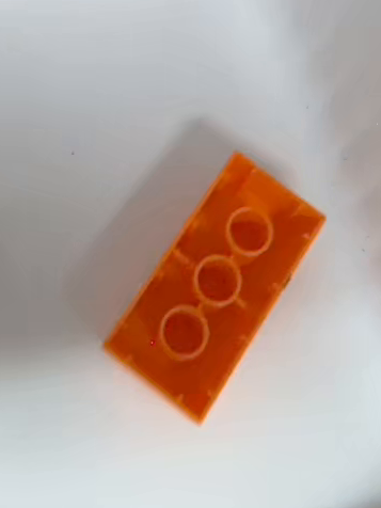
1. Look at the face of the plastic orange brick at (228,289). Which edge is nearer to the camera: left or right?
Left.
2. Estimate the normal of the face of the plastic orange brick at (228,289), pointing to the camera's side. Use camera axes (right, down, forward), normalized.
x=0.15, y=-0.15, z=-0.98
